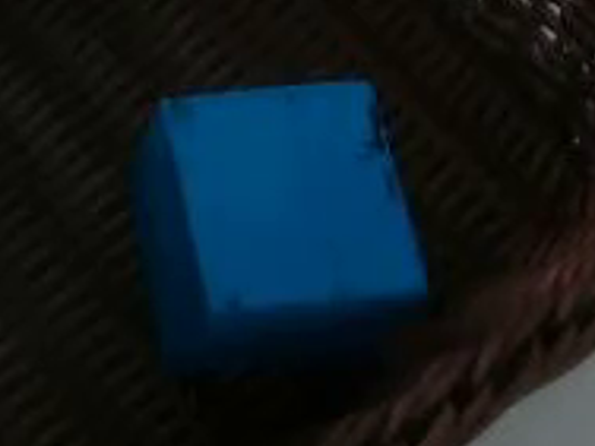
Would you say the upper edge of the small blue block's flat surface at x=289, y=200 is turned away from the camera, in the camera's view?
Yes
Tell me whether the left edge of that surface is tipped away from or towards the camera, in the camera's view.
Towards the camera
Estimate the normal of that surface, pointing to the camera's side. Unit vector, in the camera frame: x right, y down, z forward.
[0.24, -0.36, -0.90]
